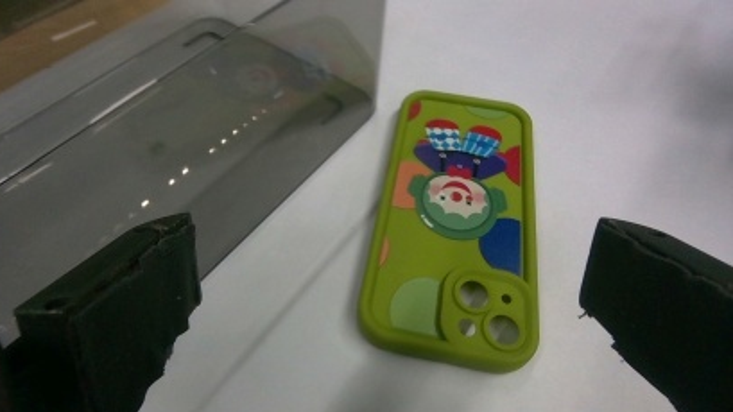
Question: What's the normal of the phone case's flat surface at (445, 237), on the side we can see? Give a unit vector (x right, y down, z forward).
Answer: x=0.02, y=-0.55, z=-0.84

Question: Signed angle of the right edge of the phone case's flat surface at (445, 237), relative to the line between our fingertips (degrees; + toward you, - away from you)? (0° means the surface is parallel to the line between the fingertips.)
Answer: 0

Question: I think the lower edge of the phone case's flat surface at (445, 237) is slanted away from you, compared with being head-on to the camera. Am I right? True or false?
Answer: false

